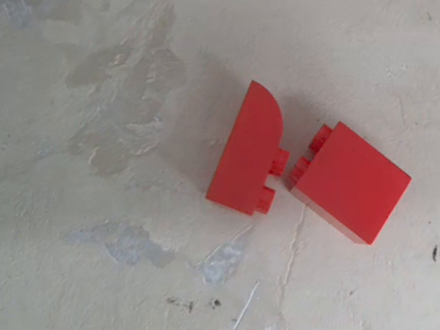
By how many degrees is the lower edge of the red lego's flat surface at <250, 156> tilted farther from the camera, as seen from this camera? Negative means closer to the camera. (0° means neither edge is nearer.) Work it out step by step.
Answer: Normal (right, down, forward): x=-0.08, y=-0.11, z=-0.99
Result: -7
